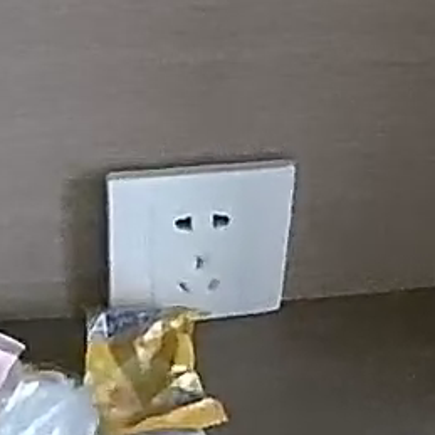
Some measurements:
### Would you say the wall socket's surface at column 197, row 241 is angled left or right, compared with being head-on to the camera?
Right

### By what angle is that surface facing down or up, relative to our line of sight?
36° down

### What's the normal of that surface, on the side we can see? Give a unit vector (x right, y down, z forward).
(0.21, 0.55, -0.81)

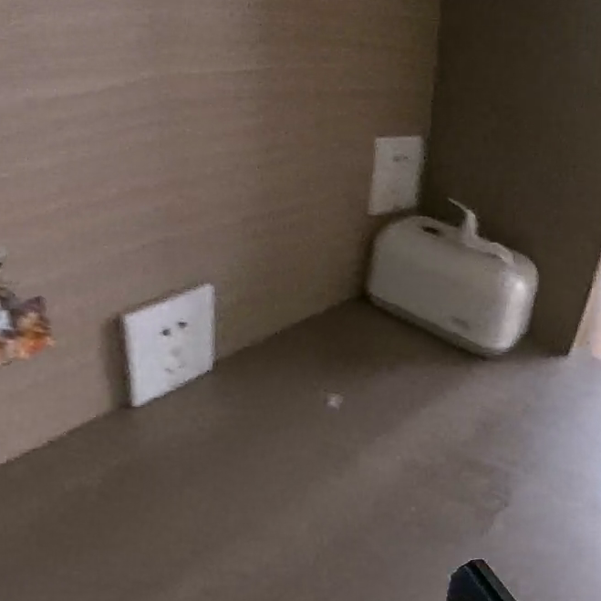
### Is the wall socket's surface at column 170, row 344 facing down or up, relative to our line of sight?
Down

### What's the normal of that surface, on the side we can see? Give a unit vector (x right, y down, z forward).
(0.75, 0.35, -0.56)

